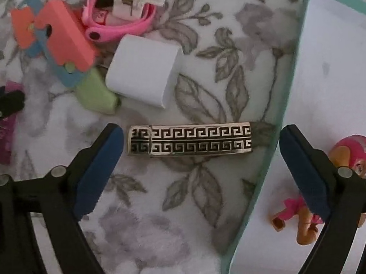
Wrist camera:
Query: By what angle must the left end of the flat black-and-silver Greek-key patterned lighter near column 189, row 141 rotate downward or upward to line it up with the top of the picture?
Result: Turn it upward by 1°
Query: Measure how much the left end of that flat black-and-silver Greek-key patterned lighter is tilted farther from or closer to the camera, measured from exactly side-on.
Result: Farther from the camera by 4°
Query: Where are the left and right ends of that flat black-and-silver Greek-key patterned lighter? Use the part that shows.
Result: column 126, row 141 and column 252, row 138
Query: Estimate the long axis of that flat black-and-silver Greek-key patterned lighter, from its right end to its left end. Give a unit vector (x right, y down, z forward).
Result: (-1.00, 0.03, 0.09)
